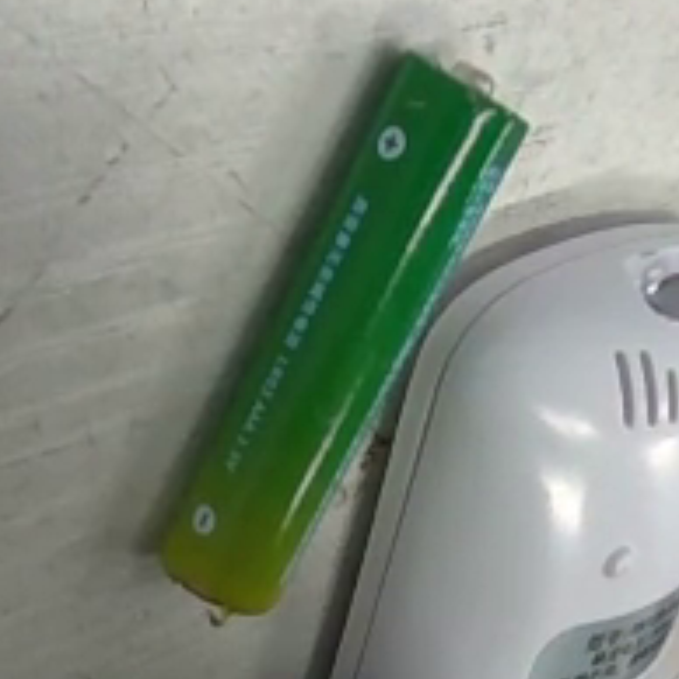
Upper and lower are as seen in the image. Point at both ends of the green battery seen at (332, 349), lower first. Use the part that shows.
(202, 597) and (472, 86)
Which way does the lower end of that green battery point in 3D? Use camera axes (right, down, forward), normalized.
[-0.47, 0.87, 0.16]
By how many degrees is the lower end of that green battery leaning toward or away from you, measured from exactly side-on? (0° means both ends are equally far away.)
10° away from me
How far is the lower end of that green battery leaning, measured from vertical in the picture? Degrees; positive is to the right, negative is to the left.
-28
